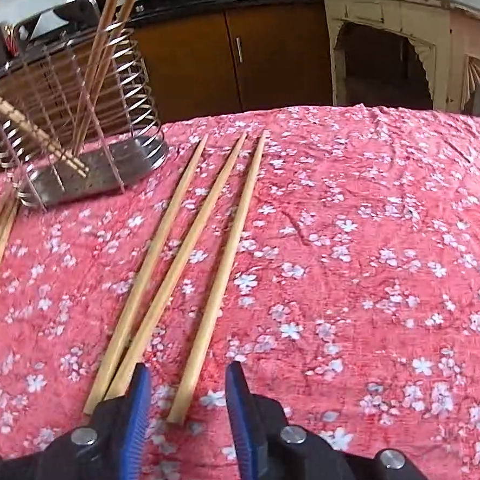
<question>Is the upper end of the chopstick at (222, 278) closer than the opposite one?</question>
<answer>no</answer>
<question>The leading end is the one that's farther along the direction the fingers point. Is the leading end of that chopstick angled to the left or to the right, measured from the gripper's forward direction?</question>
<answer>right</answer>
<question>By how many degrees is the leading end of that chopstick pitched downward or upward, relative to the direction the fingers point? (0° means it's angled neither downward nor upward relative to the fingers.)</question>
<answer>38 deg up</answer>
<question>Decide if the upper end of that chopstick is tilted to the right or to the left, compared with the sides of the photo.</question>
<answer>right</answer>
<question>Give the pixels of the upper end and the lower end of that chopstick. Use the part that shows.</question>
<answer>(265, 131) and (174, 424)</answer>
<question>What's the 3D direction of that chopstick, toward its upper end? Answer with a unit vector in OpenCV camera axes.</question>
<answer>x=0.19, y=-0.66, z=0.72</answer>
